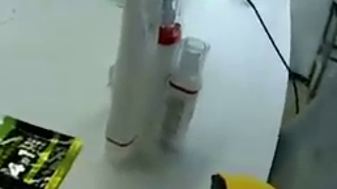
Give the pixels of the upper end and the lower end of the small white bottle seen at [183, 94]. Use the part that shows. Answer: [195, 38] and [166, 149]
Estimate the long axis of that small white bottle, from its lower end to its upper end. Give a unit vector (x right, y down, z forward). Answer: (0.20, -0.86, -0.48)
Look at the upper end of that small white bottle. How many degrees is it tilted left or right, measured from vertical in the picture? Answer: right by 14 degrees
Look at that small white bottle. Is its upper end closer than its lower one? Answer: yep
